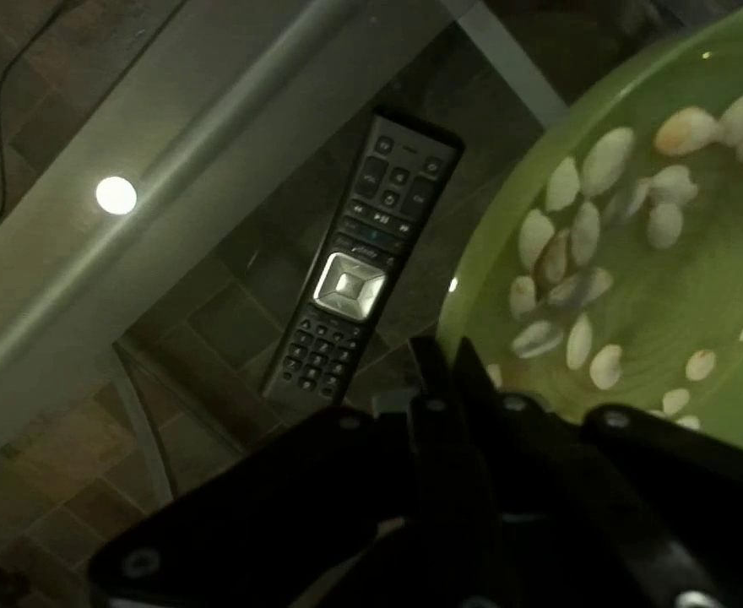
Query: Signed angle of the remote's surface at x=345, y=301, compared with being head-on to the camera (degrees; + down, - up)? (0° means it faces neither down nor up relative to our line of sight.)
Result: 25
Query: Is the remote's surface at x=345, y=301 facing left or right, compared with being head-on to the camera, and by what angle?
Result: left by 6°
